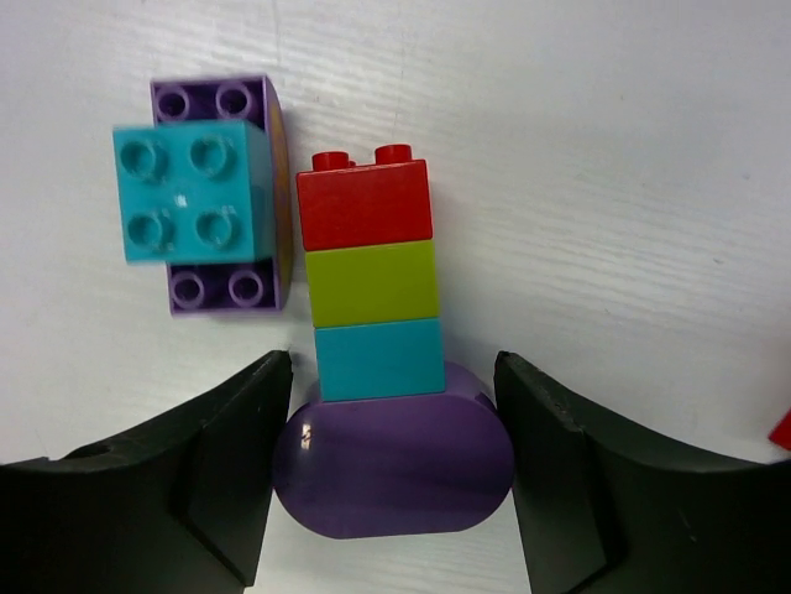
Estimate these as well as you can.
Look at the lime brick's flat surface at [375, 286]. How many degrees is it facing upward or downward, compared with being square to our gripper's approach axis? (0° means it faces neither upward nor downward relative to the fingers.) 43° up
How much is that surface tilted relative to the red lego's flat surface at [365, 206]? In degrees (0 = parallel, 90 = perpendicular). 1°
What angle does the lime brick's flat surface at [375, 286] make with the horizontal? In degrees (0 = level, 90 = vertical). 2°
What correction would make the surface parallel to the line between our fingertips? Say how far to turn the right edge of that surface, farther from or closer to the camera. turn it 1° farther from the camera
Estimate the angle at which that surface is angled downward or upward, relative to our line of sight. 5° down
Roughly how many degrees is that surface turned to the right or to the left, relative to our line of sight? 4° left
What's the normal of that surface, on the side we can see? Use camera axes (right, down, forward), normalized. (-0.03, 0.10, -0.99)
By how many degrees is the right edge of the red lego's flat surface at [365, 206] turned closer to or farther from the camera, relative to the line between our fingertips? 1° closer
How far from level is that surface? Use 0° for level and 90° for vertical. 3°
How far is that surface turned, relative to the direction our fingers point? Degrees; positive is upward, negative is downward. 44
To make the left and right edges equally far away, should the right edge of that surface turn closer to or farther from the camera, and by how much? turn it 5° farther from the camera
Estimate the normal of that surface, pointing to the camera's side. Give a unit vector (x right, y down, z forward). (-0.02, 0.09, -1.00)
